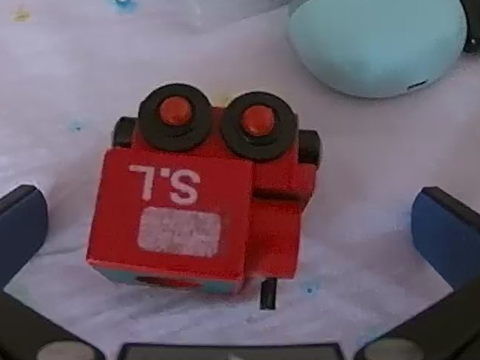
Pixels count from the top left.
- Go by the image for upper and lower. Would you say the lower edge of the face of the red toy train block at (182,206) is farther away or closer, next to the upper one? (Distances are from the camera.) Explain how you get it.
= Normal (right, down, forward): (0.05, -0.23, -0.97)
Result: Closer.
